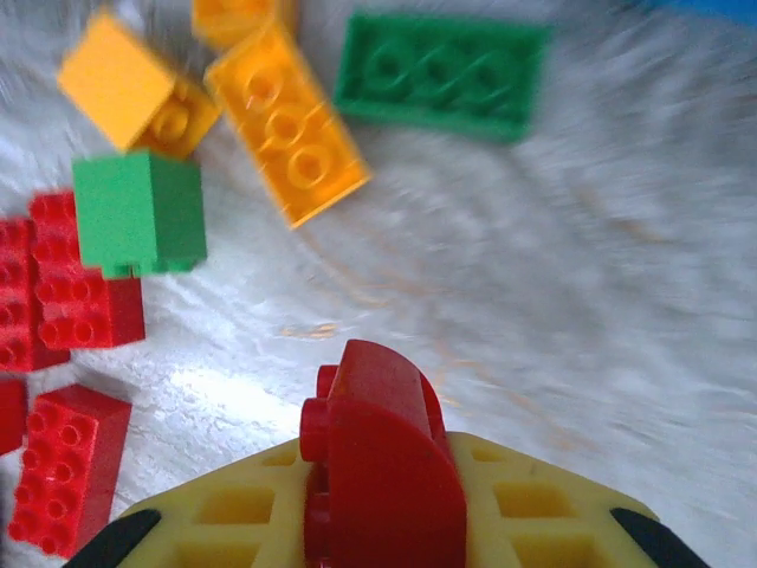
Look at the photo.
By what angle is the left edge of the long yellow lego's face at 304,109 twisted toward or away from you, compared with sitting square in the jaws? 10 deg away from me
